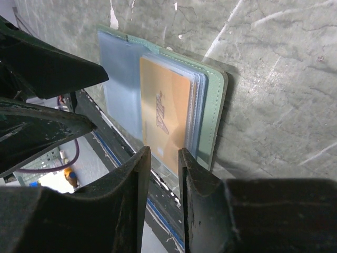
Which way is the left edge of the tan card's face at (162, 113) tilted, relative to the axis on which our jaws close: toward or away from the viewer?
Away from the viewer

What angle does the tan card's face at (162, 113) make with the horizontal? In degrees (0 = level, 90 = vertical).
2 degrees

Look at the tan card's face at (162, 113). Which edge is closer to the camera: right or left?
The right edge

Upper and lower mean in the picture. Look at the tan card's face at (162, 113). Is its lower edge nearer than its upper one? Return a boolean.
False

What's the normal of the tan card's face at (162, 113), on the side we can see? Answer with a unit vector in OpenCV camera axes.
(-0.77, 0.35, -0.53)

